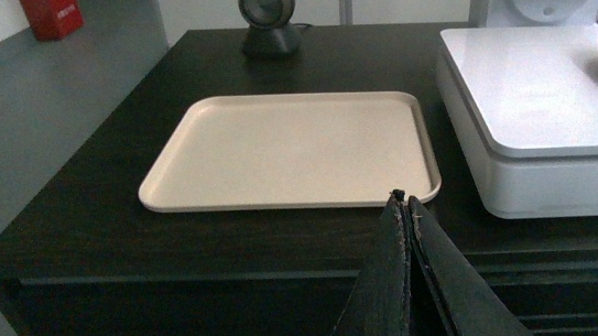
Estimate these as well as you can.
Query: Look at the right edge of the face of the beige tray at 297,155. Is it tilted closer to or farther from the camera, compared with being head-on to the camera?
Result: Closer
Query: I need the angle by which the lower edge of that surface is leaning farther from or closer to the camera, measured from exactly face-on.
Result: Closer by 55°
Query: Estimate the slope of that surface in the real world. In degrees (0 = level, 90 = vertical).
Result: 0°
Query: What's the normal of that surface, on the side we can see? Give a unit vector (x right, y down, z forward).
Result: [-0.11, -0.80, -0.59]
